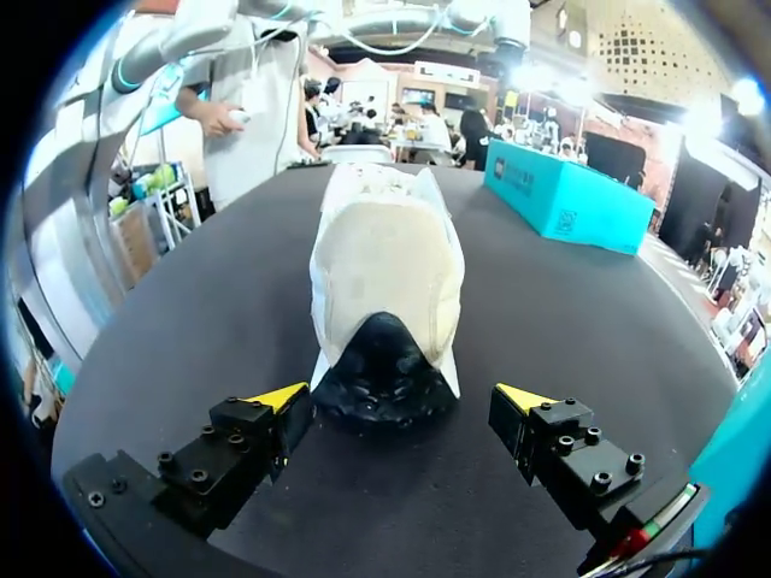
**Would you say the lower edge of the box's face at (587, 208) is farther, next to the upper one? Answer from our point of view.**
yes

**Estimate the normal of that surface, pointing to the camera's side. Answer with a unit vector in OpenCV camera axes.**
[-0.04, 0.62, -0.78]

